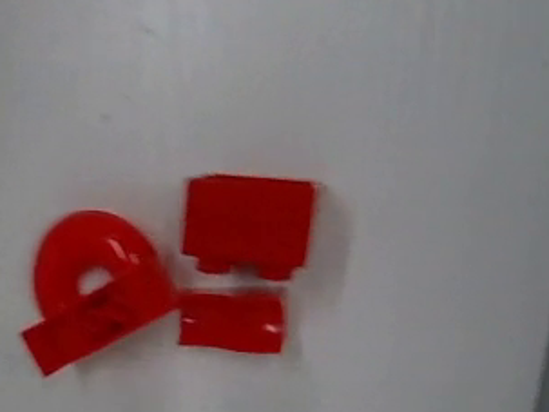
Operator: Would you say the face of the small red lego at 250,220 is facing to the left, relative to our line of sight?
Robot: Yep
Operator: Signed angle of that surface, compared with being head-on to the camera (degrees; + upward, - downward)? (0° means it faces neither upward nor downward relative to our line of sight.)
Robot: -6
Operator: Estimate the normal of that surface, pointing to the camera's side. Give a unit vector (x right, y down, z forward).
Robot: [-0.14, 0.09, -0.99]
